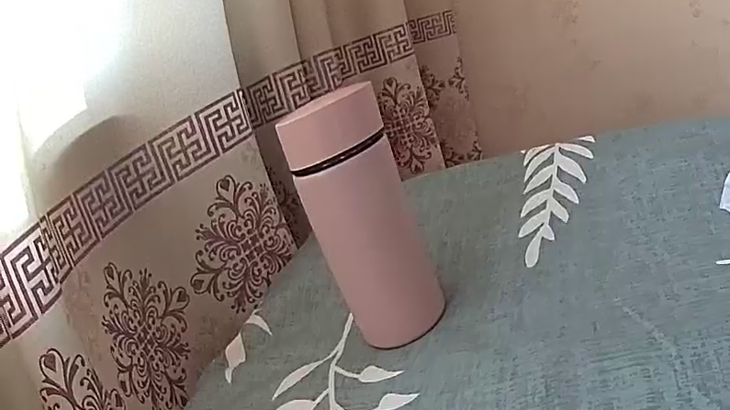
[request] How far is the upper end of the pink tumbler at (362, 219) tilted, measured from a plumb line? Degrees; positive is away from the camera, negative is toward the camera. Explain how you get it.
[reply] Ends: upper (321, 96); lower (414, 338)
Axis, lower to upper (right, down, forward): [-0.37, -0.87, -0.31]
Up: [-0.38, -0.87, -0.31]
Result: 0
